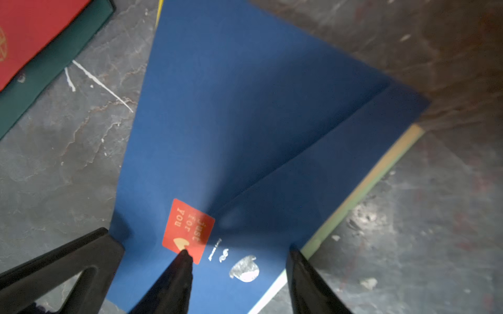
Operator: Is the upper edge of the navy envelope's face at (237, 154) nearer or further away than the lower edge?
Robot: Nearer.
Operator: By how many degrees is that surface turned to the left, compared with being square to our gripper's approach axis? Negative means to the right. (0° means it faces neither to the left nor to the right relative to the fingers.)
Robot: 20
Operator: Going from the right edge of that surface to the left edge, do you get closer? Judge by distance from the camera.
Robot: No.
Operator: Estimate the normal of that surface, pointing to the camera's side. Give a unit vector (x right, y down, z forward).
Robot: x=-0.30, y=0.23, z=-0.92
